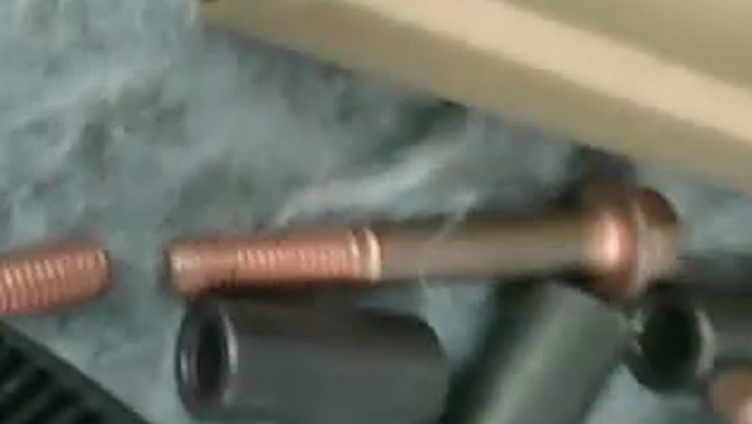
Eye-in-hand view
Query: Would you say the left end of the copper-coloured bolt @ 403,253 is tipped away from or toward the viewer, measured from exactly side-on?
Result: Toward.
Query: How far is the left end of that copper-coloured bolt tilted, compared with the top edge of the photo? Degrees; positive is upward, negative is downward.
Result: -4
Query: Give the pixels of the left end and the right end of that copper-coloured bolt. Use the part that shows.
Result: 167,269 and 678,235
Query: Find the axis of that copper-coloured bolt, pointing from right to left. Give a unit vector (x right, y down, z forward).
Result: x=-0.92, y=0.07, z=-0.38
